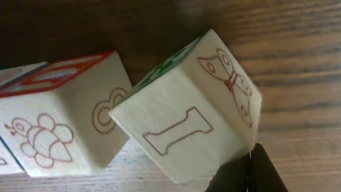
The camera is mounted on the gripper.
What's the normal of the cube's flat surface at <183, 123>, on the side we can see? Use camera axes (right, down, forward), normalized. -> (-0.36, 0.46, -0.82)
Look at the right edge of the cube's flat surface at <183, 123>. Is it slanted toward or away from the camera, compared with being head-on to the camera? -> toward
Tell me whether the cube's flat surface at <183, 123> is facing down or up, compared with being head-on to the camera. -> down
